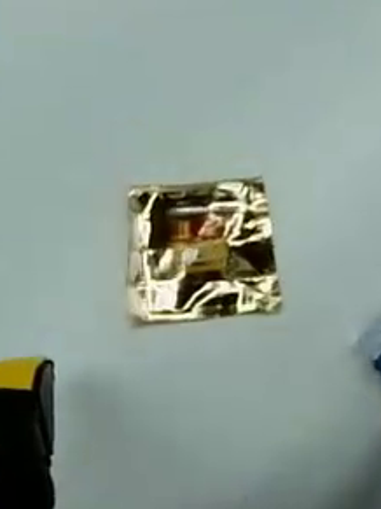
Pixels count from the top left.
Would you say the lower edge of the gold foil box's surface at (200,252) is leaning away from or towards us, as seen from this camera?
Towards.
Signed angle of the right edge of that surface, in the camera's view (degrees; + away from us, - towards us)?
-2
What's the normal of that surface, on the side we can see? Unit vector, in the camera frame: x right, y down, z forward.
x=-0.05, y=-0.34, z=-0.94
